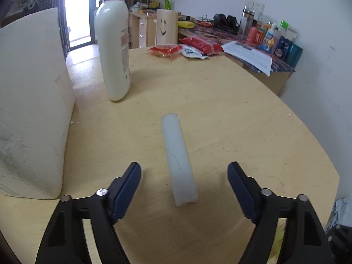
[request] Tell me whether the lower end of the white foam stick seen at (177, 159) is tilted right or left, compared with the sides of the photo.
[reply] right
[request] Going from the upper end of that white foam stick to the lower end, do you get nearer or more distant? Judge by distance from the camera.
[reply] nearer
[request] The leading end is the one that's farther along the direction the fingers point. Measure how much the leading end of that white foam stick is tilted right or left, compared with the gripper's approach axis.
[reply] 16° left
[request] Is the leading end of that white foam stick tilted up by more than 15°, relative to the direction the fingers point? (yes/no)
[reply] yes
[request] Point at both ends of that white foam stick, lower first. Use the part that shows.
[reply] (188, 204) and (167, 114)
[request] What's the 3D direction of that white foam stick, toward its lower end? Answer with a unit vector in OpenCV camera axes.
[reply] (0.19, 0.79, -0.58)
